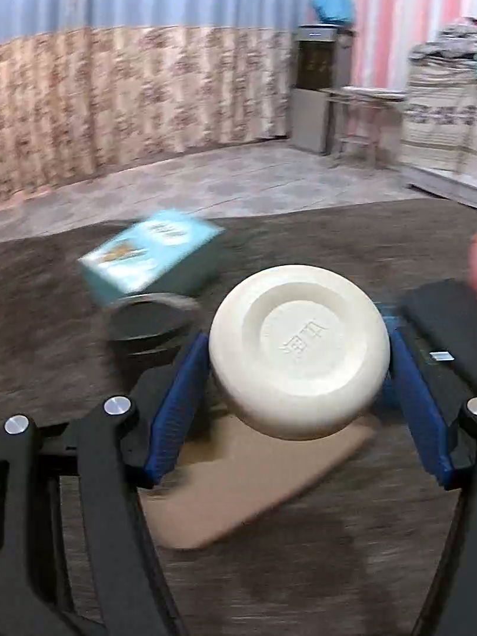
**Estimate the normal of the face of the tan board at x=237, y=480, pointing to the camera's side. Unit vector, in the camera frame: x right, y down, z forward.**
x=-0.07, y=-0.77, z=-0.64

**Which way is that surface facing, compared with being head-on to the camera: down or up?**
up

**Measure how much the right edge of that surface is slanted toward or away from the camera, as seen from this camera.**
6 degrees toward

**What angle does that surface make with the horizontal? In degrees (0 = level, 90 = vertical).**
4 degrees

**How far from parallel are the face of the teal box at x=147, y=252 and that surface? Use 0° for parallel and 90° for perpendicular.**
9 degrees

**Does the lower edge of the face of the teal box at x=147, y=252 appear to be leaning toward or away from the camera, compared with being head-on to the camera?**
toward

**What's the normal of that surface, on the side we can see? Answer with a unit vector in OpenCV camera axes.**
x=0.01, y=-0.67, z=-0.74

